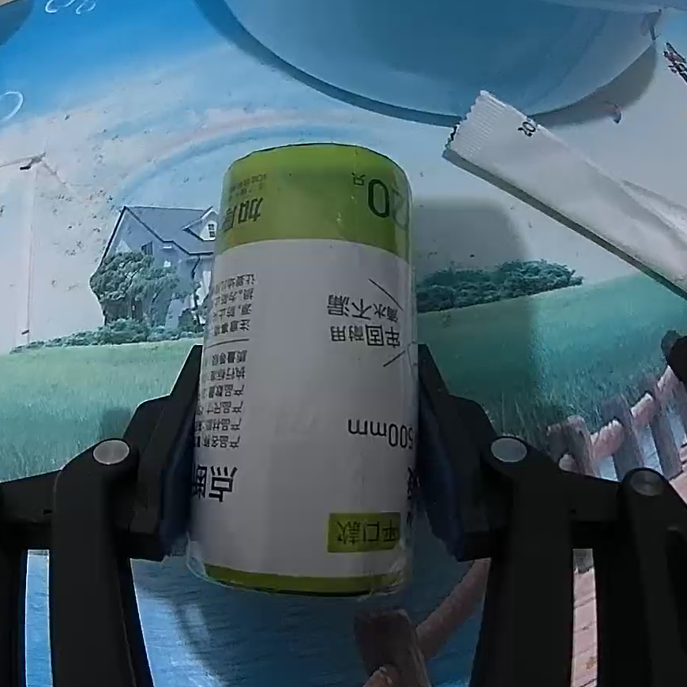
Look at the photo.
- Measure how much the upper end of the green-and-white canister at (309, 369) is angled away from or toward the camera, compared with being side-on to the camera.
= Away by 16°
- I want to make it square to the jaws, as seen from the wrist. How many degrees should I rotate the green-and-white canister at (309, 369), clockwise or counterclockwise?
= Turn it counterclockwise by 3°
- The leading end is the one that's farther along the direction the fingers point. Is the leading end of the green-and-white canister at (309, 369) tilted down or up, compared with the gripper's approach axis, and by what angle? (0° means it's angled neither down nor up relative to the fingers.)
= Up by 46°
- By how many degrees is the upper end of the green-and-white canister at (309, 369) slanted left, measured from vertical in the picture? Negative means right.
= -2
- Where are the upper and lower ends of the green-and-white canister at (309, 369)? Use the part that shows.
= (318, 143) and (299, 593)
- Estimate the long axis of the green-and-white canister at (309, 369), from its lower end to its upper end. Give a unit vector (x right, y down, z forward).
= x=0.01, y=-0.96, z=0.27
